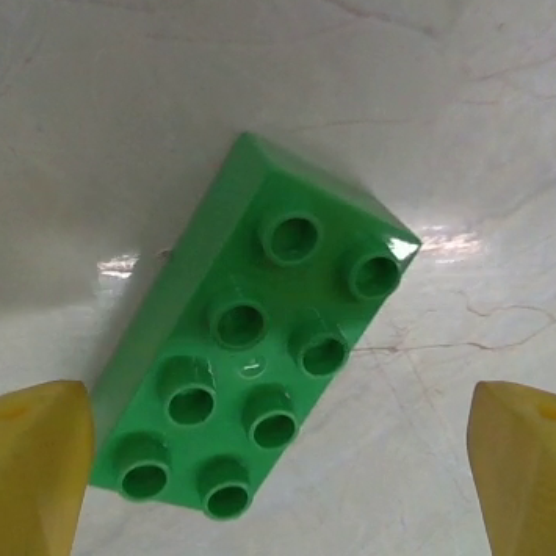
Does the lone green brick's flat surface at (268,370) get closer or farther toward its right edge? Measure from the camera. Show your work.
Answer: Normal (right, down, forward): [0.20, 0.48, -0.85]
Result: farther
